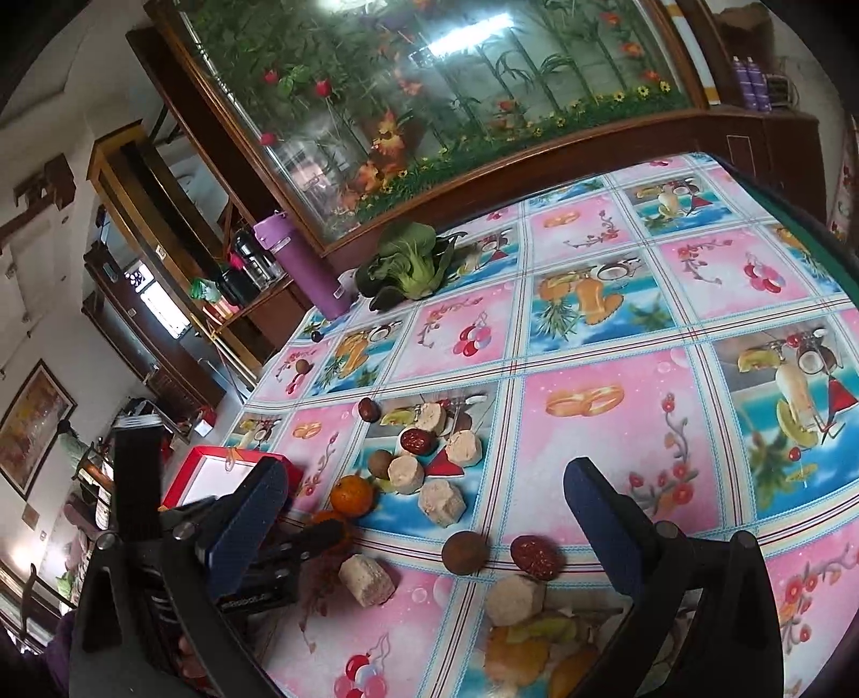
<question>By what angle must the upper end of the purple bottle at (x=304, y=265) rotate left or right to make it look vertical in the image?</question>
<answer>turn it right by 39 degrees</answer>
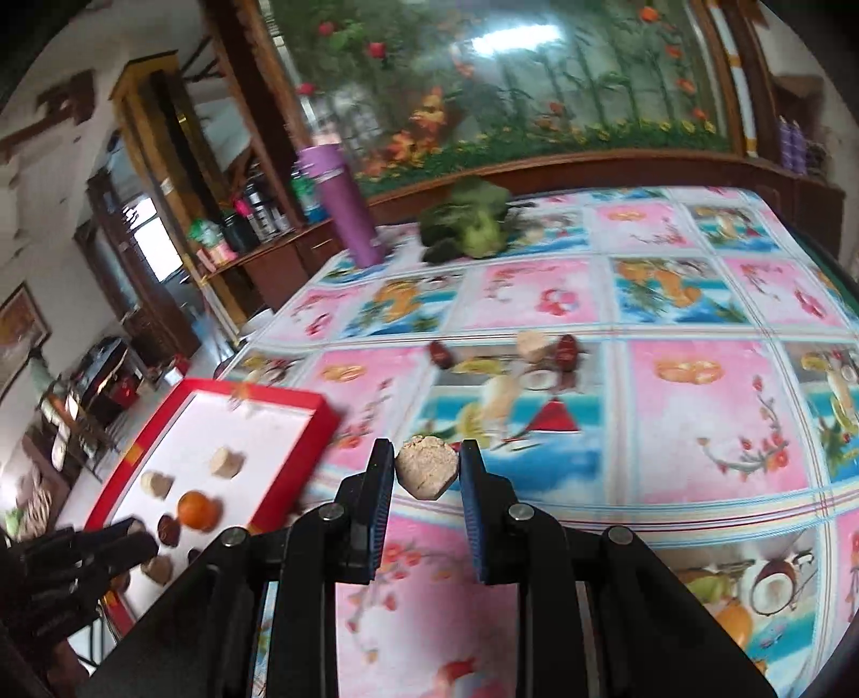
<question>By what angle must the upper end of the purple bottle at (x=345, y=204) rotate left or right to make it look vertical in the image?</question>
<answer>turn it right by 25 degrees</answer>
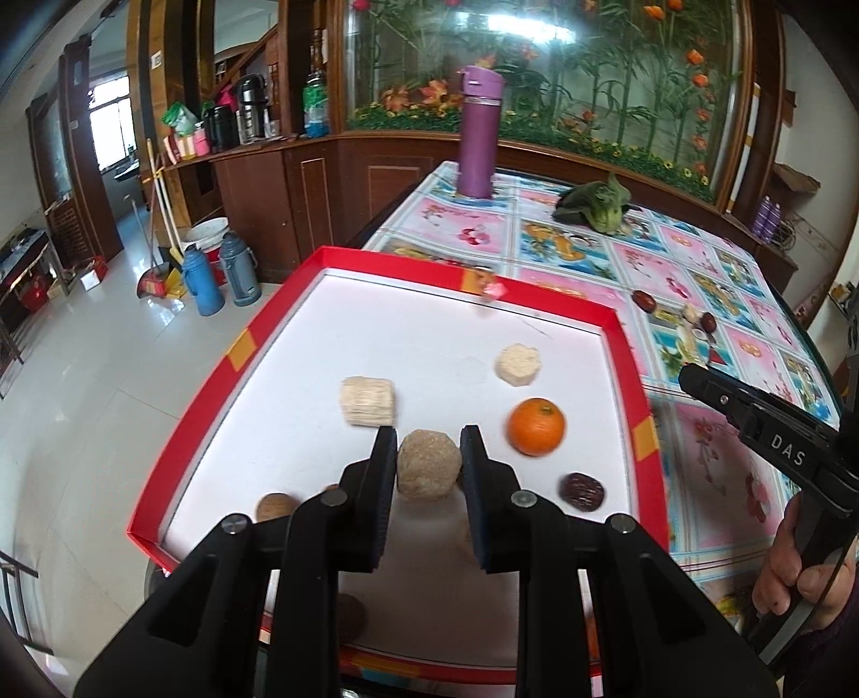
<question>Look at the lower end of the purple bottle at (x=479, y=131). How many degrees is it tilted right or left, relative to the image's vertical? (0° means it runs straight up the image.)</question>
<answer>left by 5 degrees</answer>
